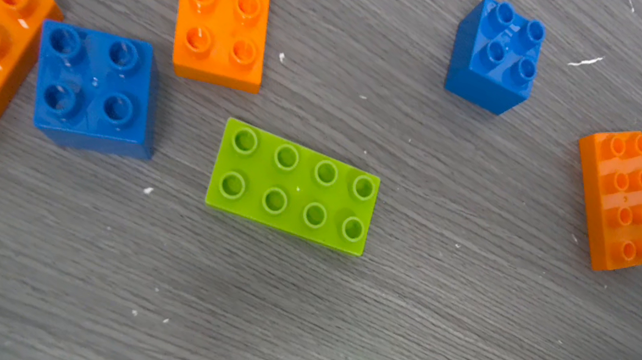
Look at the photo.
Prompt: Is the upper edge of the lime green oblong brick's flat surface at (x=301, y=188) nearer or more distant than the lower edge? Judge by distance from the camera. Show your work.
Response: Normal (right, down, forward): (0.29, -0.24, -0.93)
Result: More distant.

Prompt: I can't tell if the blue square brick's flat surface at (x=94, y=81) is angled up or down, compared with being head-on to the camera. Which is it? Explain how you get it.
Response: Normal (right, down, forward): (0.28, -0.24, -0.93)
Result: Up.

